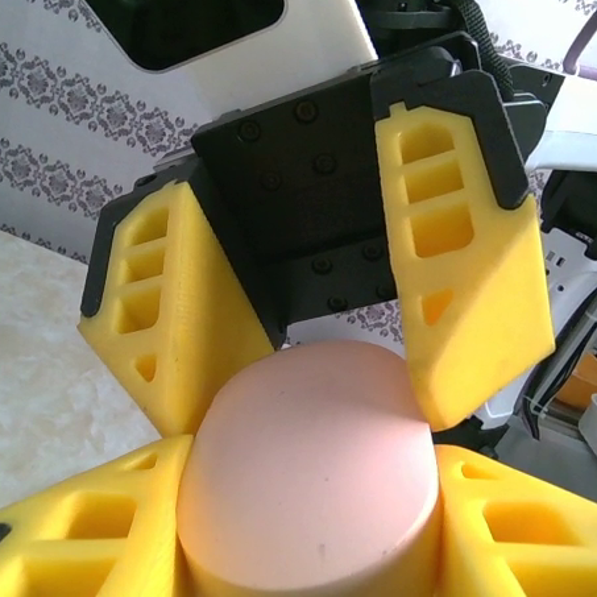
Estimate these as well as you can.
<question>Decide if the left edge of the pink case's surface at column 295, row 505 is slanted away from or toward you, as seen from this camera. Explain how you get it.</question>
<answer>Normal (right, down, forward): [-0.11, -0.86, -0.50]
Result: away</answer>
